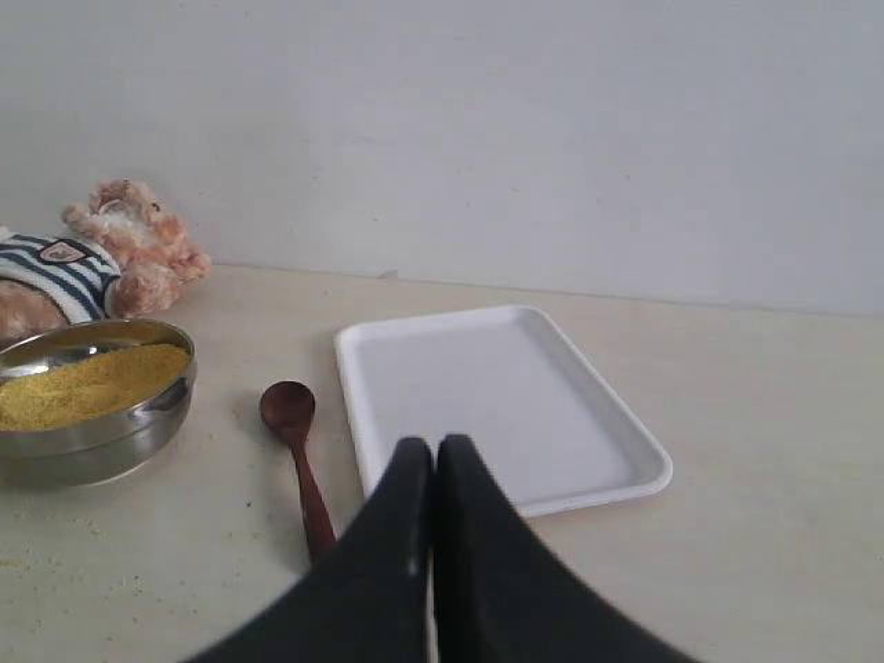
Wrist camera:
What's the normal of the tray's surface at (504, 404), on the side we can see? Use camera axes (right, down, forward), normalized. (0.01, -0.88, -0.47)
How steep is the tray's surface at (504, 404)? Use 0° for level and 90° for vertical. 0°.
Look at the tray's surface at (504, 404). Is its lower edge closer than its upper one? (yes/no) Yes.
